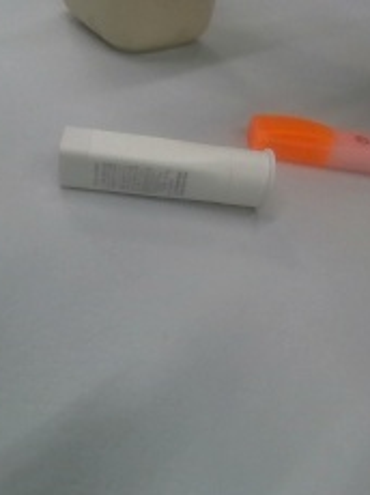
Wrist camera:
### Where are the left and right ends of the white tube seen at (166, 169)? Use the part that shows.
(60, 157) and (272, 182)

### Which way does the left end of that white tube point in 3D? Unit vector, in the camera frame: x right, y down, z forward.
[-0.99, -0.11, -0.13]

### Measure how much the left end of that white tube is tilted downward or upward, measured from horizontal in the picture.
7° up

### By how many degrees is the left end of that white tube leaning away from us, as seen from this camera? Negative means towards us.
-5

